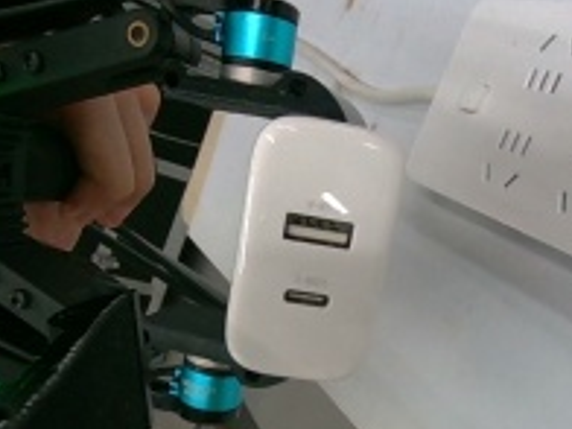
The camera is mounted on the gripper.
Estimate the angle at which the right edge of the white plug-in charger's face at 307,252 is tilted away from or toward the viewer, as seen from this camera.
toward the viewer by 6°
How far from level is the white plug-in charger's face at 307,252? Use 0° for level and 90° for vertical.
54°
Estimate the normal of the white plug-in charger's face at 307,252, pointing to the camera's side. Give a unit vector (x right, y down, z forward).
x=-0.14, y=0.05, z=-0.99
